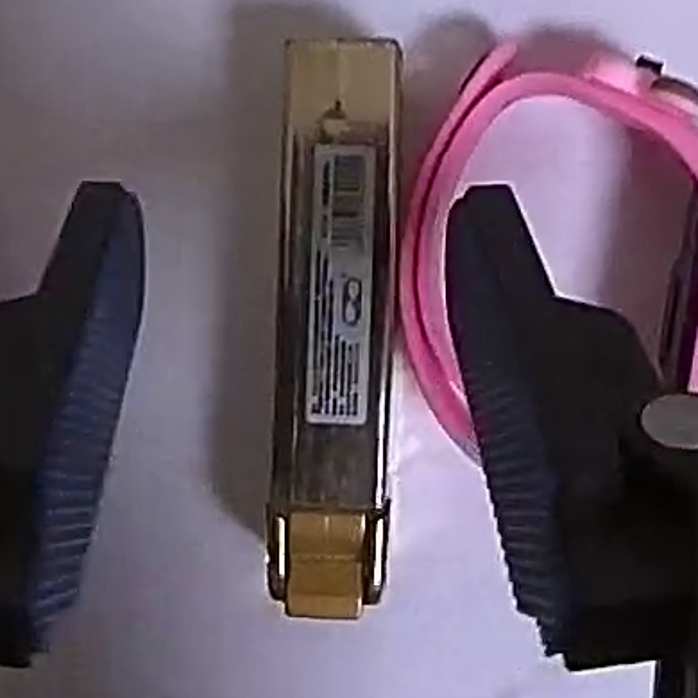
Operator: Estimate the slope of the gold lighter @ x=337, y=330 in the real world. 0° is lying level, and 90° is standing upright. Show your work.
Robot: Ends: upper x=346, y=39; lower x=325, y=618
Axis, lower to upper (right, down, forward): (0.03, -0.99, -0.14)
Up: (-0.14, 0.12, -0.98)
Result: 1 deg
